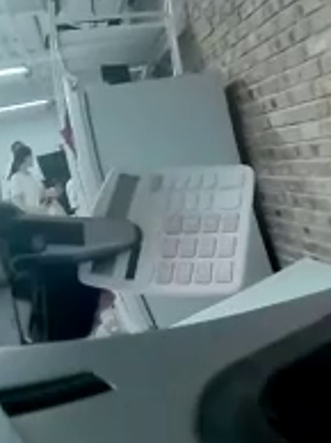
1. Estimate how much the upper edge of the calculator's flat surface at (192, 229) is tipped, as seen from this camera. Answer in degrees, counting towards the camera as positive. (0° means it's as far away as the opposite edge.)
-26
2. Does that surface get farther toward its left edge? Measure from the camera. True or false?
true
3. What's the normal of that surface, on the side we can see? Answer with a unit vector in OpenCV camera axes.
[-0.38, -0.44, -0.81]
